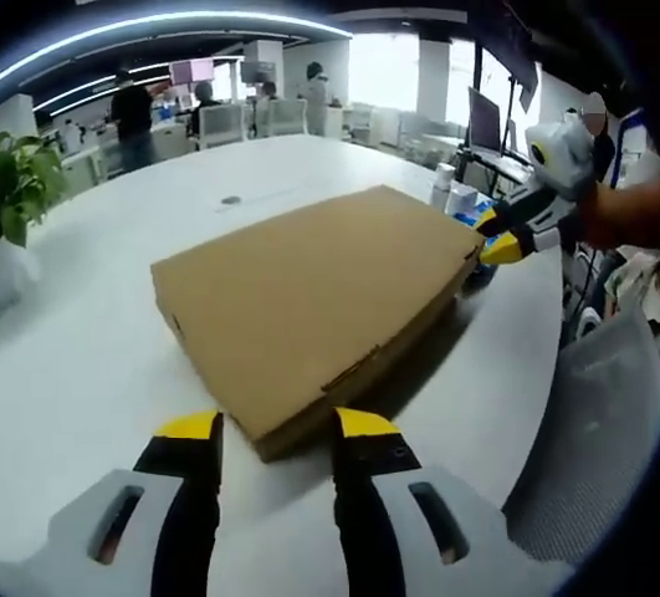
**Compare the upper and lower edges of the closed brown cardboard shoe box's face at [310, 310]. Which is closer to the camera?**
Lower.

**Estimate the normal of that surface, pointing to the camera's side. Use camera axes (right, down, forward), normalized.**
(0.12, -0.70, -0.70)

